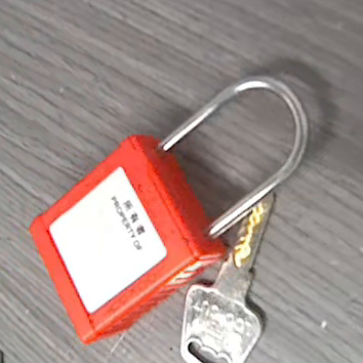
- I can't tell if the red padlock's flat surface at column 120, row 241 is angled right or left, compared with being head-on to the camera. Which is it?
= Left.
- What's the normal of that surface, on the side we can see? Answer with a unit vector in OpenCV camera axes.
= [-0.43, -0.03, -0.90]
